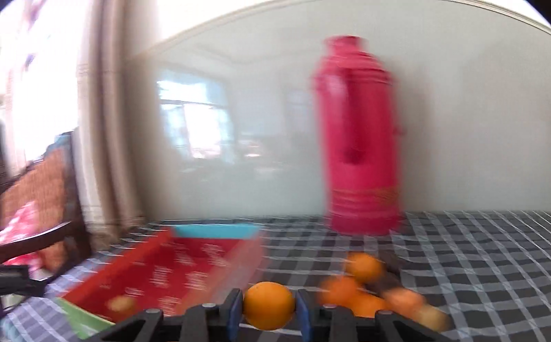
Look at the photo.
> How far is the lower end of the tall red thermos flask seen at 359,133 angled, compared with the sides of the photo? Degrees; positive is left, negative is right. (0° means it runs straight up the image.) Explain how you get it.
Ends: lower 362,234; upper 345,35
Result: -5
